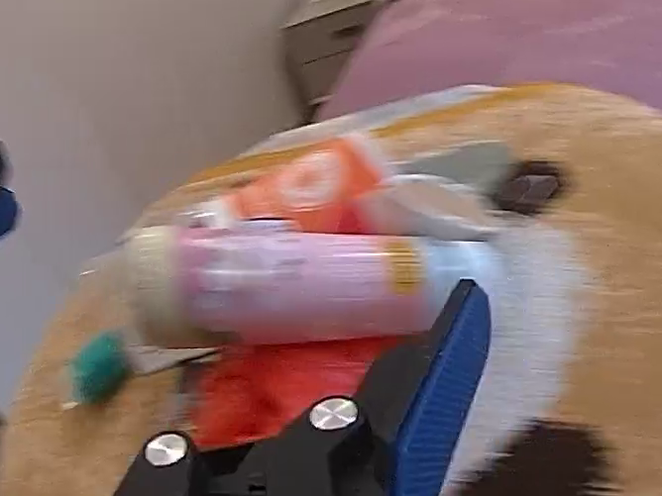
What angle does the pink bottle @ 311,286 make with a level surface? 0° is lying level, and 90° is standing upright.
34°
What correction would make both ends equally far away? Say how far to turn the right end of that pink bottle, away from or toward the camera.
turn it toward the camera by 13°
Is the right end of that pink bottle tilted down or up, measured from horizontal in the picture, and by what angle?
0°
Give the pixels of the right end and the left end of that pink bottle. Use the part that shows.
500,281 and 126,282
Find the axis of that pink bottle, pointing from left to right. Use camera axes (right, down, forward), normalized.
[0.97, 0.00, 0.24]
